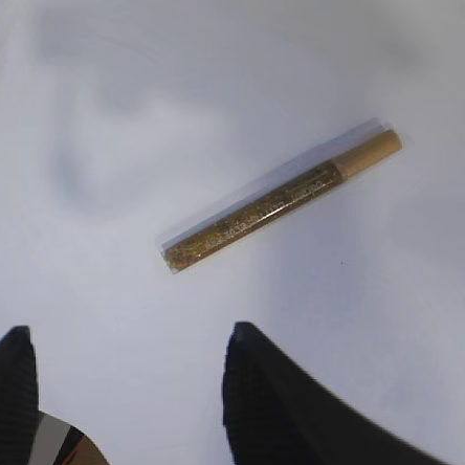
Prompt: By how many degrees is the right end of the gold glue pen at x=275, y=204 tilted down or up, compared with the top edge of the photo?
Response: up by 29 deg

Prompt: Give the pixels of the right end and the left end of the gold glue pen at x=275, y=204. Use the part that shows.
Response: x=398, y=137 and x=167, y=263

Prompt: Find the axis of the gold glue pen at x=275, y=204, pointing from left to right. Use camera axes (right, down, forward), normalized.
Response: (0.87, -0.49, 0.00)

